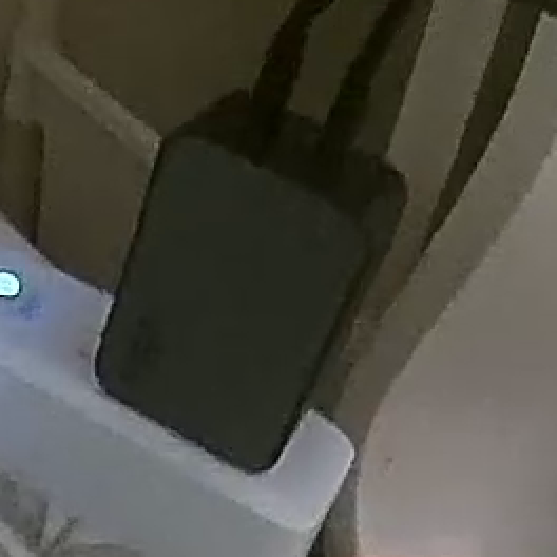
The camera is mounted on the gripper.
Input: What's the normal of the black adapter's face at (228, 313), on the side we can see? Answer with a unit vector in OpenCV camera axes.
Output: x=-0.29, y=0.35, z=-0.89
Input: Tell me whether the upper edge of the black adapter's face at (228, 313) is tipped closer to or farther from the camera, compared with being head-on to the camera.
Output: Closer
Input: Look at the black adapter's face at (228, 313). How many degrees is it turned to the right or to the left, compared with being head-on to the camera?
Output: Left by 21°
